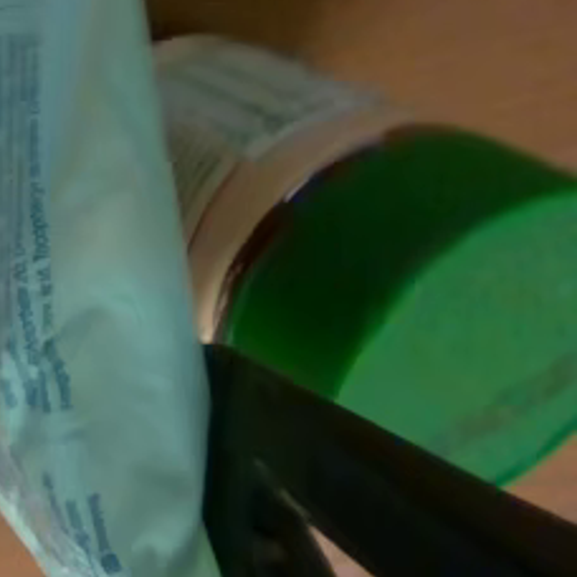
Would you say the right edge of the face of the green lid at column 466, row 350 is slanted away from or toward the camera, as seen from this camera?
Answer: Away
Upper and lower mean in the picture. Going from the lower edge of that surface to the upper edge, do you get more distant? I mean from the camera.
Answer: No
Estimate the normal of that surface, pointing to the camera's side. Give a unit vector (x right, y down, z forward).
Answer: [0.67, 0.47, -0.57]
